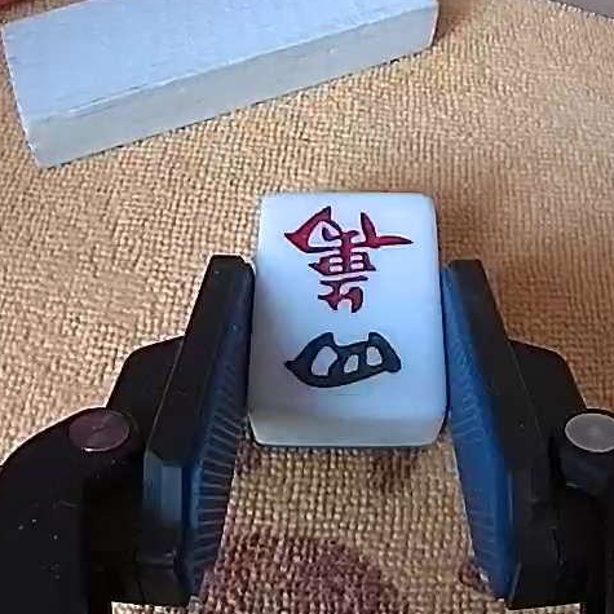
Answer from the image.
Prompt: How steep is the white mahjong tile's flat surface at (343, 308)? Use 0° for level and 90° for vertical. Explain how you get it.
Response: Normal (right, down, forward): (-0.01, -0.43, -0.90)
Up: (0.03, -0.44, -0.90)
Result: 3 degrees

